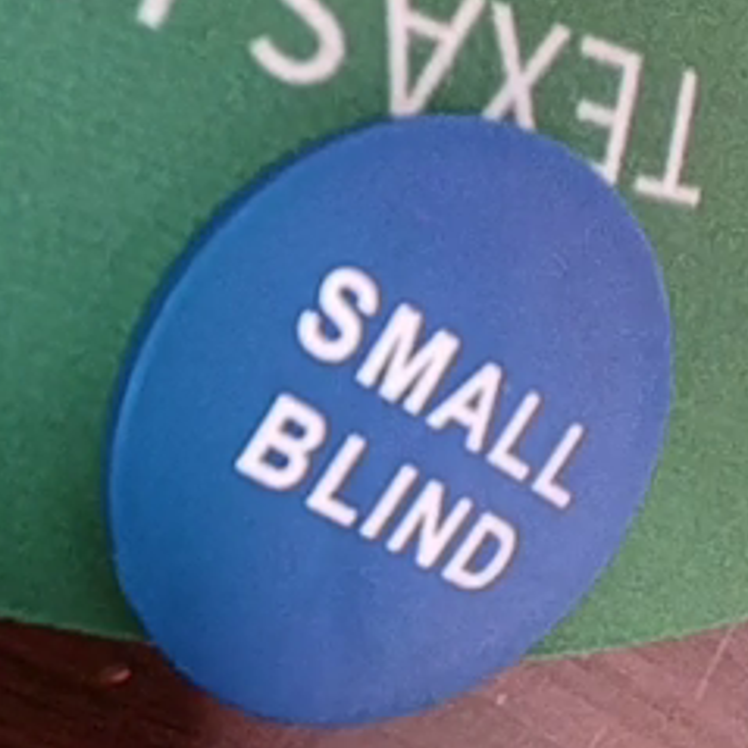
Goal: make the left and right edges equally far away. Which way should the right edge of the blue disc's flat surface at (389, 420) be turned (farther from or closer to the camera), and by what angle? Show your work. Normal (right, down, forward): (0.44, 0.32, -0.84)
Result: turn it 29° closer to the camera
